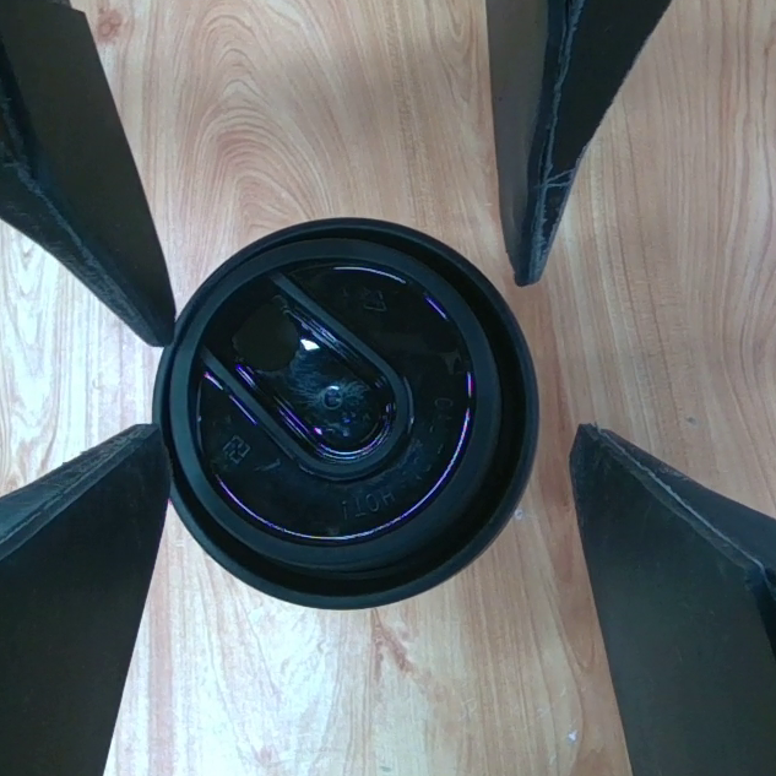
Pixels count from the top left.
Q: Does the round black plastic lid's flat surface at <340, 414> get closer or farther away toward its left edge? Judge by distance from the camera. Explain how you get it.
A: Normal (right, down, forward): x=-0.08, y=-0.14, z=-0.99
Result: Farther away.
